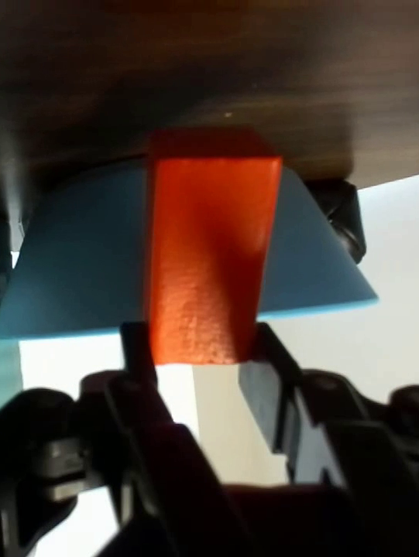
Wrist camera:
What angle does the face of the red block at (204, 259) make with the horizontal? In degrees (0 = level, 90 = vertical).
65 degrees
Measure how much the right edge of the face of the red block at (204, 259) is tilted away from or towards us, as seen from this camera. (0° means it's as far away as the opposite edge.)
Away by 13 degrees
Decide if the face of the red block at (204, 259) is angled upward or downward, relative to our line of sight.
Down
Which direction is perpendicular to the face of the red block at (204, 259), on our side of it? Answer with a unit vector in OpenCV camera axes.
(0.21, 0.38, -0.90)
